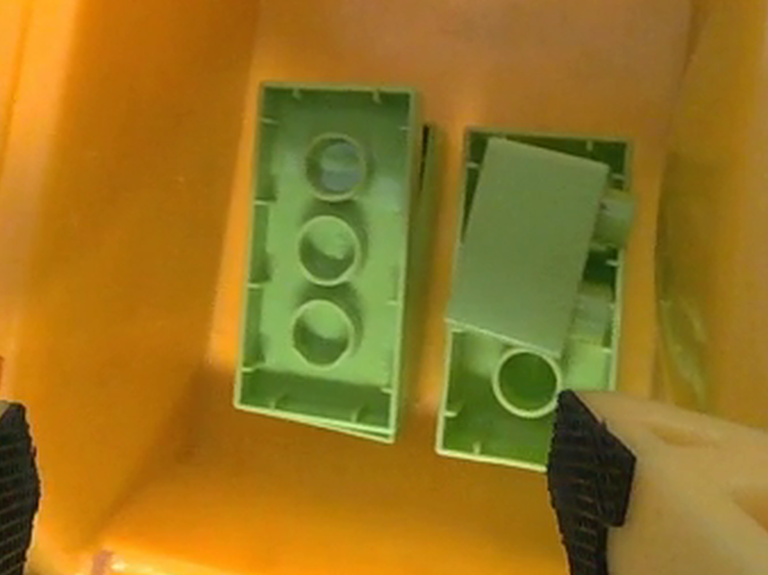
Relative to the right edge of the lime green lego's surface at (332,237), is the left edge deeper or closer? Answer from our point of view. Deeper
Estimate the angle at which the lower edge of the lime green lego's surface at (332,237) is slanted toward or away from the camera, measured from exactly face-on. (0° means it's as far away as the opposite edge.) Away by 5 degrees
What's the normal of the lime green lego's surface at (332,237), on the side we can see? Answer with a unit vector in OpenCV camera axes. [-0.12, 0.14, -0.98]
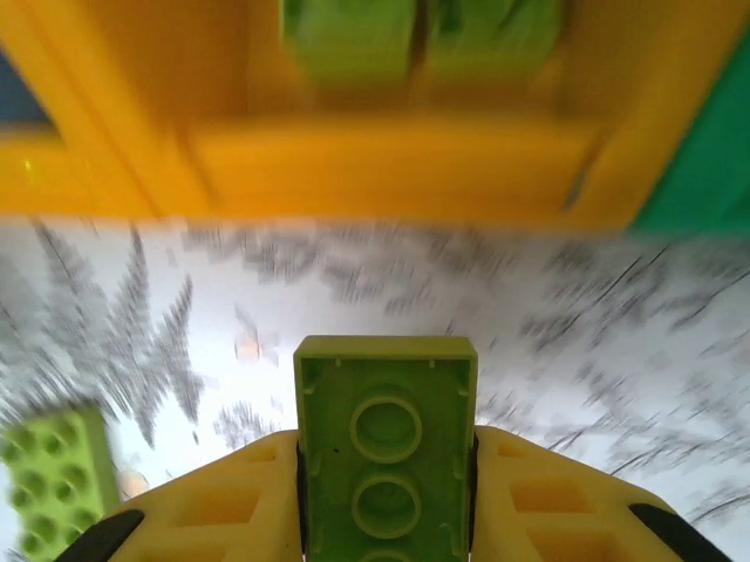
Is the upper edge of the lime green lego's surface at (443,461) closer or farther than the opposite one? Closer
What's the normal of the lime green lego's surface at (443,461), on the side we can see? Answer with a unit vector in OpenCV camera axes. [-0.02, 0.08, -1.00]
